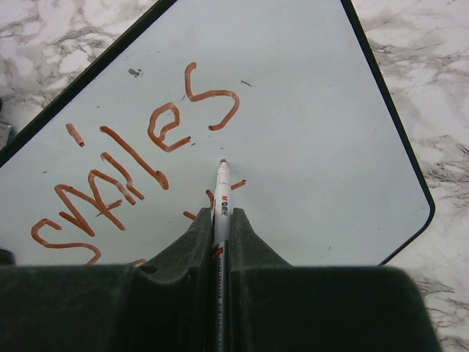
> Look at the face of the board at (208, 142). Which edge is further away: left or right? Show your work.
Normal (right, down, forward): x=0.28, y=0.40, z=-0.87
Result: the right edge
